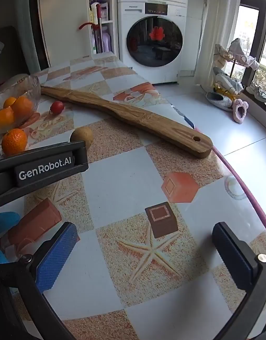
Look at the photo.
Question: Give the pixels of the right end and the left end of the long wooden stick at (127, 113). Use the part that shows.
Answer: (211, 150) and (40, 88)

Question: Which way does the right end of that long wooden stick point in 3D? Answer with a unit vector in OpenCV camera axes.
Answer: (0.80, 0.46, -0.38)

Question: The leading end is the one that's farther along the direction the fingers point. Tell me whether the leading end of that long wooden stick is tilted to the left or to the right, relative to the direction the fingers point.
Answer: left

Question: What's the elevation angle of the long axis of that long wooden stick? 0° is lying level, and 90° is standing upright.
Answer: 0°

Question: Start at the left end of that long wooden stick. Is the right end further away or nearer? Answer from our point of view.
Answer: nearer

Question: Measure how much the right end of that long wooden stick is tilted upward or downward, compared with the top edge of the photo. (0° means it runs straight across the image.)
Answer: 20° down

